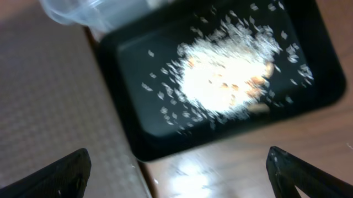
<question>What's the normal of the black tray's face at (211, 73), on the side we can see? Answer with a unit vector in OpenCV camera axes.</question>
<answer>x=-0.16, y=0.06, z=-0.99</answer>
